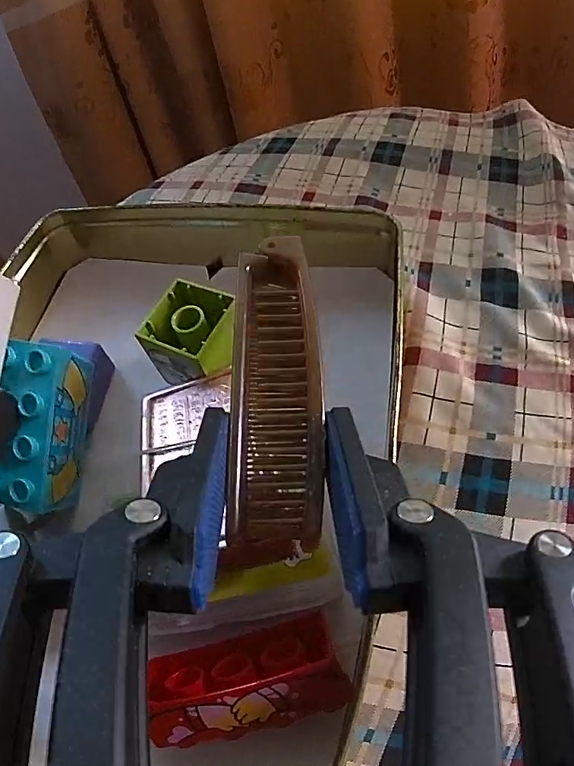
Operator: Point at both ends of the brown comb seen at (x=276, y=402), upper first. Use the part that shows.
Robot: (x=275, y=236) and (x=276, y=566)
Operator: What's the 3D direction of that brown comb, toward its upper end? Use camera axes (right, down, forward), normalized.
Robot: [-0.01, -0.91, 0.41]
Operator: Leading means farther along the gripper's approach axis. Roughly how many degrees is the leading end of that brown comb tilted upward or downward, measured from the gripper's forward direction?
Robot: upward by 41°
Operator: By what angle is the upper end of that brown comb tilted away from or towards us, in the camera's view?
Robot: away from us by 25°
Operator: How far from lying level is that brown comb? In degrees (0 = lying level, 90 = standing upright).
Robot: 6°
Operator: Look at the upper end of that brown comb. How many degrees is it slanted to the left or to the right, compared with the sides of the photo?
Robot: 0°
